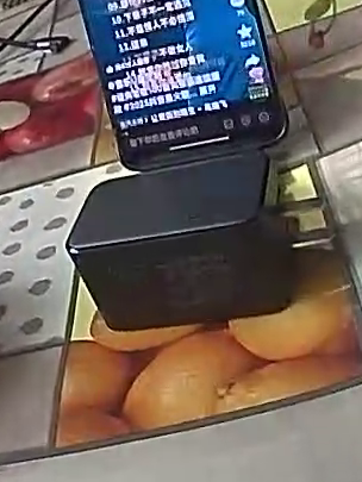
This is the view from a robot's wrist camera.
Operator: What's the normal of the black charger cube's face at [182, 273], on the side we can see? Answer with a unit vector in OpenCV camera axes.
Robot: [-0.19, 0.58, -0.79]
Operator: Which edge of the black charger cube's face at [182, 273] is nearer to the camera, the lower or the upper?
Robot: upper
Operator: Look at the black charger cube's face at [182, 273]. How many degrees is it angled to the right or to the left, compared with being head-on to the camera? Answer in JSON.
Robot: {"direction": "left", "degrees": 14}
